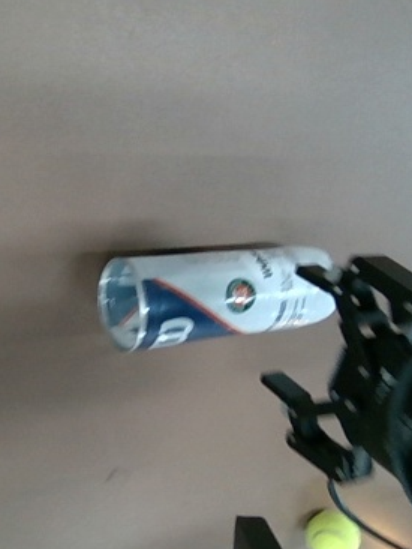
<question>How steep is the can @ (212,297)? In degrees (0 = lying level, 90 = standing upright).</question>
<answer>0°.</answer>
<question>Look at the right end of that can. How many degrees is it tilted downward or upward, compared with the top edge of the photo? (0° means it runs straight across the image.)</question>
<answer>Up by 6°.</answer>
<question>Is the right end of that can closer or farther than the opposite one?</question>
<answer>Farther.</answer>
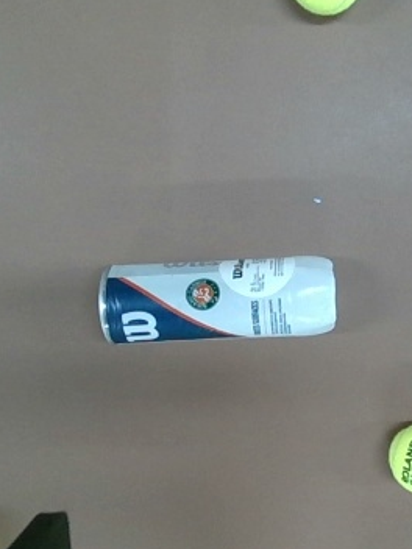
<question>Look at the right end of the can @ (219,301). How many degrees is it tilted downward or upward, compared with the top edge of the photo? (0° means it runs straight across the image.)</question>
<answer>Up by 3°.</answer>
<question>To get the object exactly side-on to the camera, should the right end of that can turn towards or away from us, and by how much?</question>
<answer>Turn it away from us by 6°.</answer>
